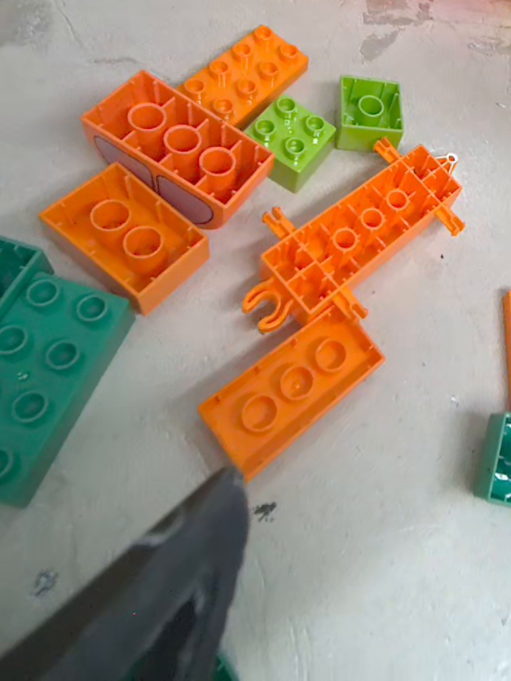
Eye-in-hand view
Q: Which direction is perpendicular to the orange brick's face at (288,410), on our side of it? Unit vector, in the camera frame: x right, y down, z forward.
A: (0.04, -0.30, -0.95)
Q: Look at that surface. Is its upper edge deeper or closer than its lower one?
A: Deeper
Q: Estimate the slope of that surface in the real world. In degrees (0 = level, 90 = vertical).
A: 1°
